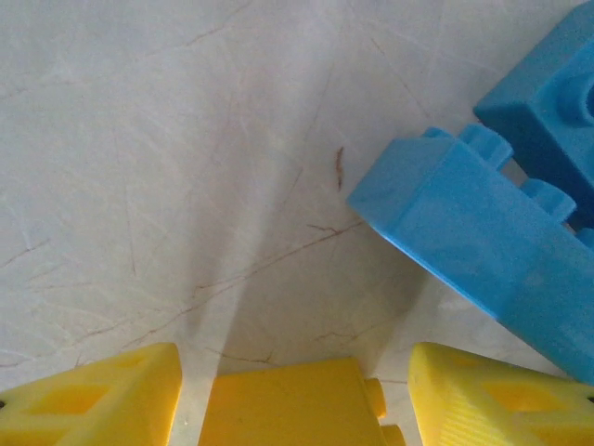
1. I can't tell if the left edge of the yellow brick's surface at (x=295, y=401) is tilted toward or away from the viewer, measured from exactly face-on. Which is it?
away from the viewer
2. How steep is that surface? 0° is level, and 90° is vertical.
89°
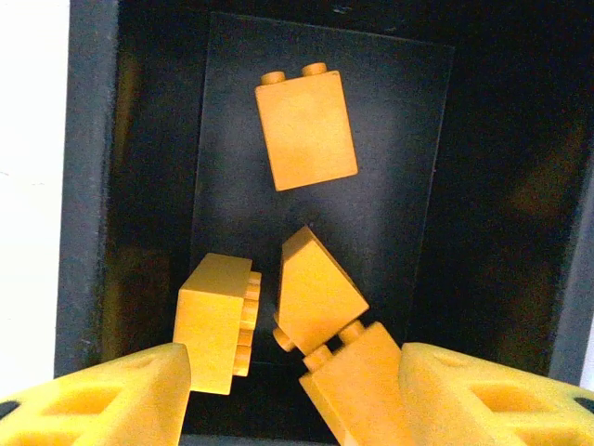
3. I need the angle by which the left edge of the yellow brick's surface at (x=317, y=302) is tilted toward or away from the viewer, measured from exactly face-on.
6° toward the viewer
